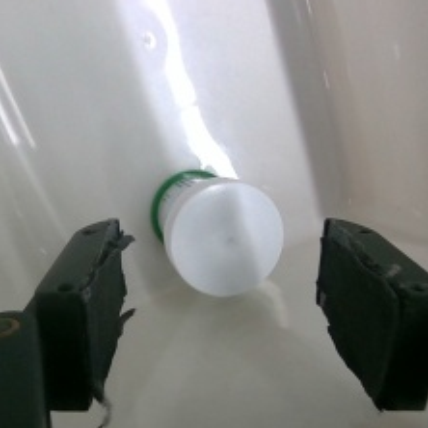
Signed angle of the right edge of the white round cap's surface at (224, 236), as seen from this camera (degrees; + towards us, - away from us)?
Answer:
-15
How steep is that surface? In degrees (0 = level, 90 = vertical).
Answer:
4°
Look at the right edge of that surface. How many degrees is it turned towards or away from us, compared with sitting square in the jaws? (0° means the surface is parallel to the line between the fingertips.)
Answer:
9° away
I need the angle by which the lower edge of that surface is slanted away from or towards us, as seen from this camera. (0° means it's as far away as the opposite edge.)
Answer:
8° away
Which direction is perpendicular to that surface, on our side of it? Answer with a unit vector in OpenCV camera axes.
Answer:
x=0.23, y=0.09, z=-0.97
